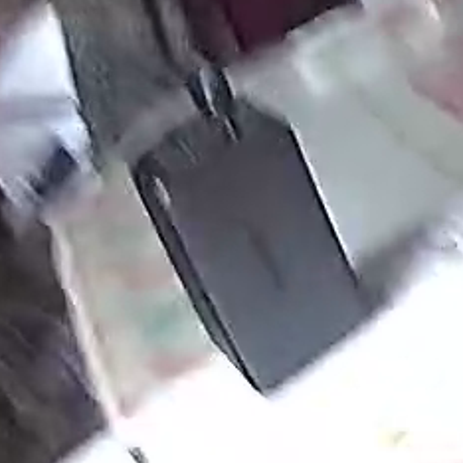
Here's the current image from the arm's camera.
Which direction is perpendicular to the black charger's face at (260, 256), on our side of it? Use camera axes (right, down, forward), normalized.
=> (0.29, 0.25, -0.92)
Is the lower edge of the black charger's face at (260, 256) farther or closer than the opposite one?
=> Farther.
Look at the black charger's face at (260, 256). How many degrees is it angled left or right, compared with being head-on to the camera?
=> 19° right.
